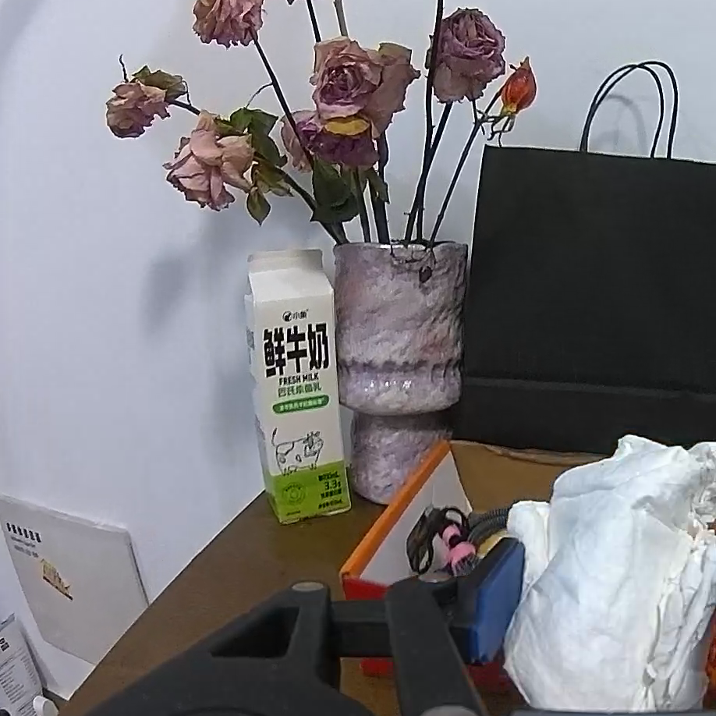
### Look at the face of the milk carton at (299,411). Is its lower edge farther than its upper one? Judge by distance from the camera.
Yes.

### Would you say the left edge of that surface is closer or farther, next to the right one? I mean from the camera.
Closer.

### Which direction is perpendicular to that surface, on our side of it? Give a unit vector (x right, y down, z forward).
[0.29, 0.17, -0.94]

